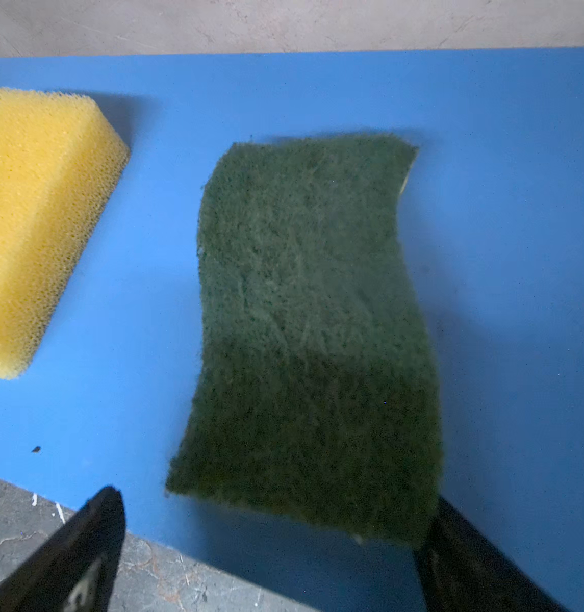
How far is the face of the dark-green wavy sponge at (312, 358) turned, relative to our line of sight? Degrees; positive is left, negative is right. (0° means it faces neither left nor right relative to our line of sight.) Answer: 6
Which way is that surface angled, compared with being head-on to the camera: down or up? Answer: Up.
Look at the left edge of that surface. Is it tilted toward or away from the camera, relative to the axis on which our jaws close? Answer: Away.
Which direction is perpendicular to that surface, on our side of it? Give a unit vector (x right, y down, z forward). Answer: x=-0.15, y=-0.31, z=-0.94
